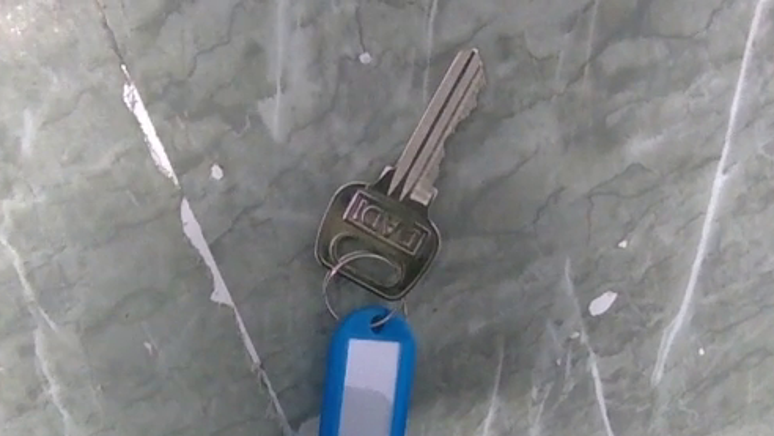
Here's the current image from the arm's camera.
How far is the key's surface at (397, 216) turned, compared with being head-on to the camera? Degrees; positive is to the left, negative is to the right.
-17

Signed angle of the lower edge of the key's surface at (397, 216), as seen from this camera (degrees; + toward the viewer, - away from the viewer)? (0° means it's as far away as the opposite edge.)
-11

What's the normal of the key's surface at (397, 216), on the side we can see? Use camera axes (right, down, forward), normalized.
x=0.27, y=0.19, z=-0.94

